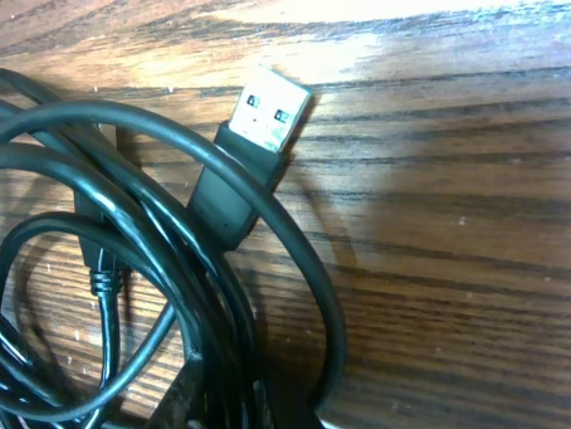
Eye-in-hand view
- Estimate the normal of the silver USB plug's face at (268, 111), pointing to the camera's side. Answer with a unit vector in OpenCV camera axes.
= [-0.21, 0.08, -0.97]
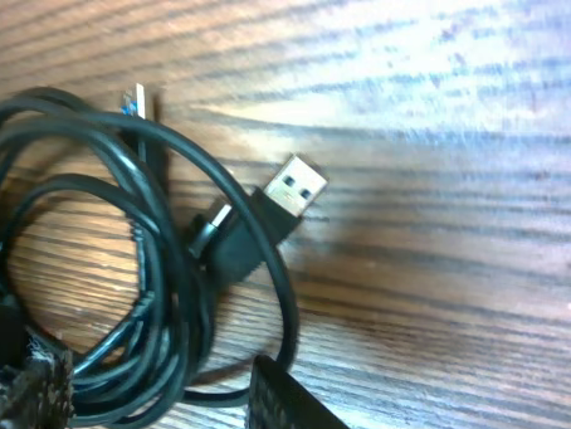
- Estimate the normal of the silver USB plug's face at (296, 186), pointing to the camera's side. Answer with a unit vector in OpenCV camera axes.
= [-0.12, 0.02, -0.99]
